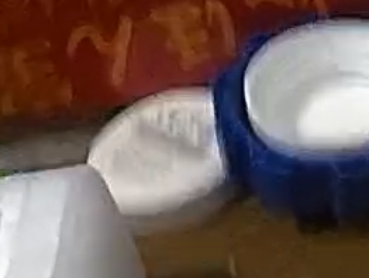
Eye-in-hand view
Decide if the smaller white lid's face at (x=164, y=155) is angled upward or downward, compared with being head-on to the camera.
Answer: Up
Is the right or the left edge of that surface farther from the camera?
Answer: Left
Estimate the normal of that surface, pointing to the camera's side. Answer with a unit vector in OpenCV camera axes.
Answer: (-0.32, -0.72, -0.62)
